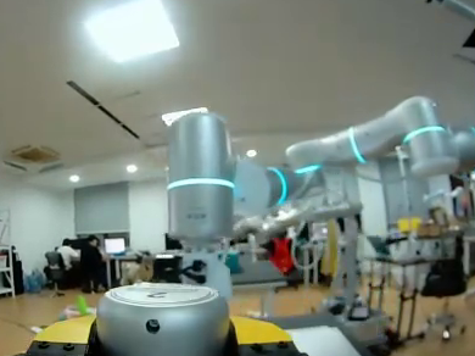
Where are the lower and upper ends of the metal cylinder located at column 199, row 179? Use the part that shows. column 199, row 244 and column 198, row 113
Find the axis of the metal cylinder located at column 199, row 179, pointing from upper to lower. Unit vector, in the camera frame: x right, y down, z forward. (0.04, 0.97, -0.25)
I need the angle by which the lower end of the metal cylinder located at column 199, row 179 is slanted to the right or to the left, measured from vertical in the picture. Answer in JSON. {"direction": "right", "degrees": 1}
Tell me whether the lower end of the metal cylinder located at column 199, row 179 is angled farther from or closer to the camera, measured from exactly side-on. closer
